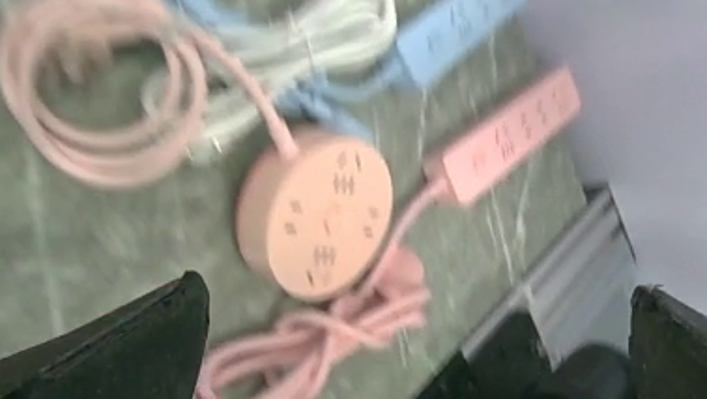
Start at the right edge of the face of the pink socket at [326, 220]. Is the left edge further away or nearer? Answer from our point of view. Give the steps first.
Normal (right, down, forward): x=0.68, y=0.25, z=-0.69
Result: nearer
